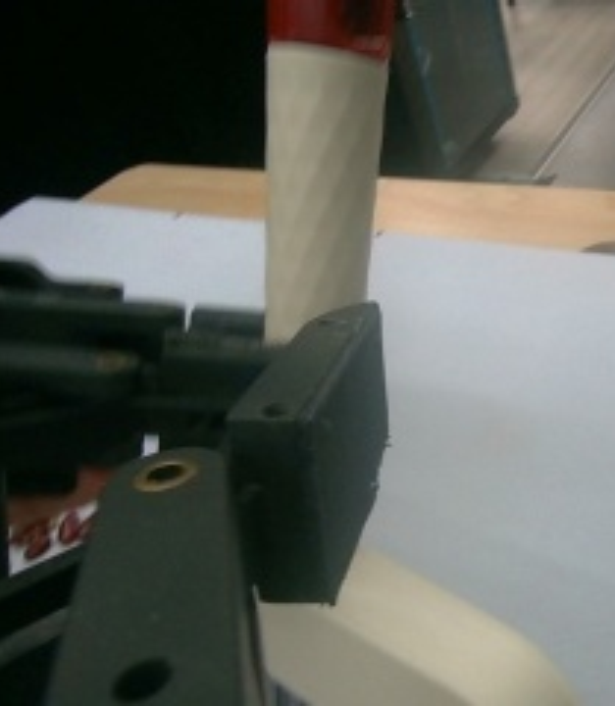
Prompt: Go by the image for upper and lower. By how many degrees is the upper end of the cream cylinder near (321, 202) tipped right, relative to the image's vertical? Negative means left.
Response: 6

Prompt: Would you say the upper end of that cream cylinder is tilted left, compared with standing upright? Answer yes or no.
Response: no

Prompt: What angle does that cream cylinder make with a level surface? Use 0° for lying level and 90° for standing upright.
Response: 56 degrees

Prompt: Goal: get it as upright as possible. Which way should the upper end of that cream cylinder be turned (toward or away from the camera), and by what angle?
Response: turn it 18 degrees toward the camera

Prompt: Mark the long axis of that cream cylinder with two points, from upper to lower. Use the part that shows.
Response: (336, 49) and (307, 343)

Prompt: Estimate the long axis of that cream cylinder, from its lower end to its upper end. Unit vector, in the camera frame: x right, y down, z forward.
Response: [0.09, -0.95, -0.31]

